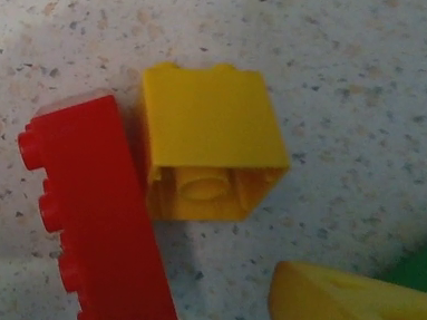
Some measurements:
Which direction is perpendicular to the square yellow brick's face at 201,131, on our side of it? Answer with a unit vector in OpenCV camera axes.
x=0.31, y=-0.45, z=-0.84
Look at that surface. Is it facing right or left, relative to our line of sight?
Right
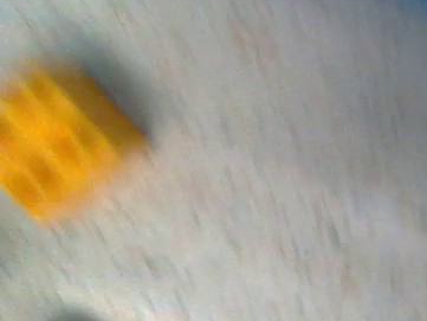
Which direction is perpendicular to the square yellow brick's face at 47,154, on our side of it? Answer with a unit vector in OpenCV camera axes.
x=-0.35, y=0.11, z=-0.93
